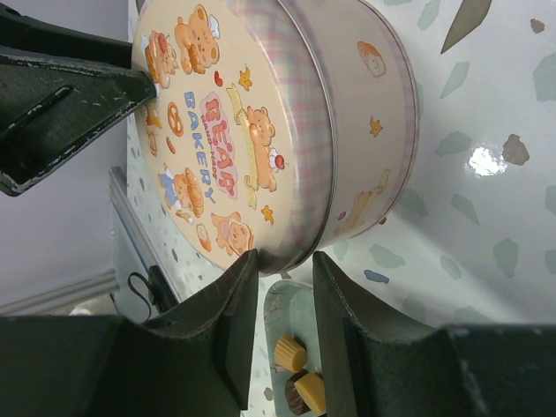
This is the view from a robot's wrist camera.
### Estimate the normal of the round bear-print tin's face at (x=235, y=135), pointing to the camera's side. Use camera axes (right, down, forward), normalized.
(-0.74, 0.31, -0.60)

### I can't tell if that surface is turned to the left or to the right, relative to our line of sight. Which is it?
To the left

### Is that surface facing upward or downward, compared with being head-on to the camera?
Downward

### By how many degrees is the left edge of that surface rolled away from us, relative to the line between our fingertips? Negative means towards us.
46

